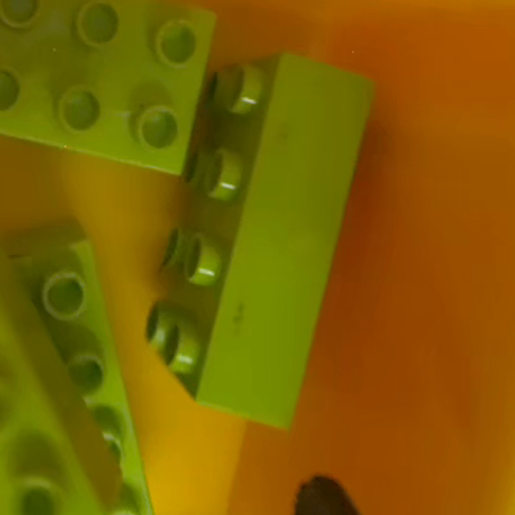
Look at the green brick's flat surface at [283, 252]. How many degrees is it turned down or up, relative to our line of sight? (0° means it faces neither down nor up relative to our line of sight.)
down by 13°
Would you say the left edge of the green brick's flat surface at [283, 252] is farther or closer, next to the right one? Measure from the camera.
closer
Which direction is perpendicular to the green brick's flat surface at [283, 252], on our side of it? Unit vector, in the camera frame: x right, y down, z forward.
(0.38, 0.22, -0.90)
